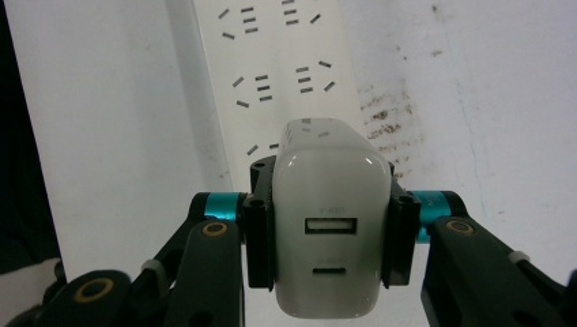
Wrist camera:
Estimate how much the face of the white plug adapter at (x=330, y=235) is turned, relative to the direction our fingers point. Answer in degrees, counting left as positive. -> 0
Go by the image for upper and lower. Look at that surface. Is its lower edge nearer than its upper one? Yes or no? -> no
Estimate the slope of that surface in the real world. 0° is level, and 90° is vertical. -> 14°
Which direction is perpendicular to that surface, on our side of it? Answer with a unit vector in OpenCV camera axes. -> (0.01, 0.26, -0.97)
